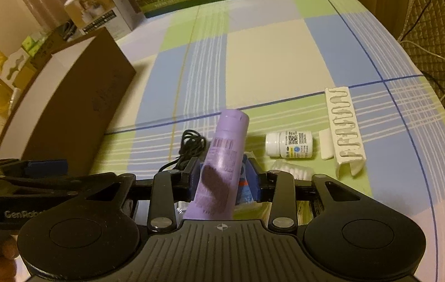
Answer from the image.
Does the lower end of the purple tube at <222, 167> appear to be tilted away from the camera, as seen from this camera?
No
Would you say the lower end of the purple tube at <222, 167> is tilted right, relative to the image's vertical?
No
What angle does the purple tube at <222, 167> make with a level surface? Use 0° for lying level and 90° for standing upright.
2 deg
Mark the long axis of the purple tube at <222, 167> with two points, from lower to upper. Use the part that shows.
<206, 225> and <236, 109>
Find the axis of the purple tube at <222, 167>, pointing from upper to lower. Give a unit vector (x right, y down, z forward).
[-0.24, 0.91, -0.34]
